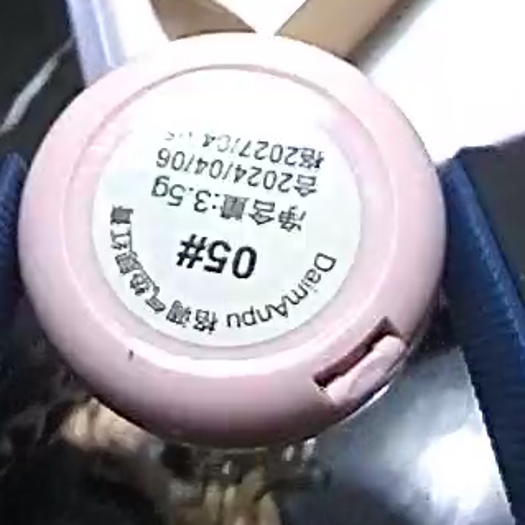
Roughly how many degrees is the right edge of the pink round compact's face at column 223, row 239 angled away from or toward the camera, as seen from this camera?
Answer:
toward the camera by 5 degrees
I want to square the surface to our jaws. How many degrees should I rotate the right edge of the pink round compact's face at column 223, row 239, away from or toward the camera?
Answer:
turn it away from the camera by 4 degrees
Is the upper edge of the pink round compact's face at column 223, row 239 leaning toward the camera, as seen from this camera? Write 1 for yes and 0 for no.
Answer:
0
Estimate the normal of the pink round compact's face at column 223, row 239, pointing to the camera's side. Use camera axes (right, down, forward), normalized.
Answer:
[-0.04, -0.27, -0.96]
